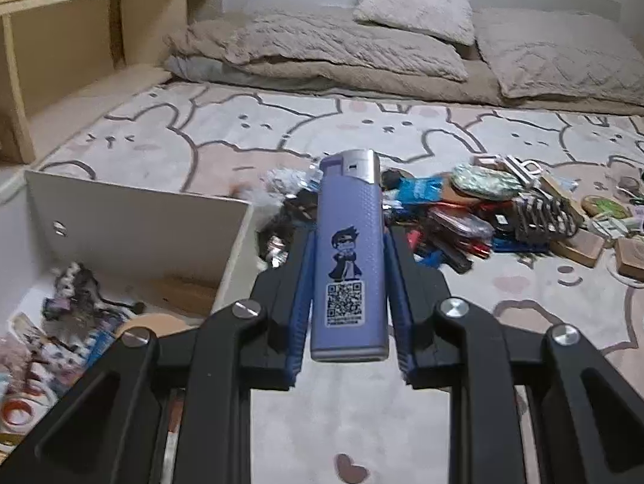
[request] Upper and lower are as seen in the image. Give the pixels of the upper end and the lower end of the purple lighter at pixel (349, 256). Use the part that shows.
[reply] (353, 149) and (345, 362)
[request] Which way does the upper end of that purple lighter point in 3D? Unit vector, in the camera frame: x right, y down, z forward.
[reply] (0.08, -0.86, 0.50)
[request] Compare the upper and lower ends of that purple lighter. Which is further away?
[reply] upper
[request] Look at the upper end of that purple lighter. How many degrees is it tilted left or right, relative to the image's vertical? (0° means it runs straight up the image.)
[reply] right by 2 degrees
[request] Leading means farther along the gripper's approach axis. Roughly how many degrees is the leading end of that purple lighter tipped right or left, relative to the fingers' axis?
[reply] right by 3 degrees
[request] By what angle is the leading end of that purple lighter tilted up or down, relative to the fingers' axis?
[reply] up by 30 degrees
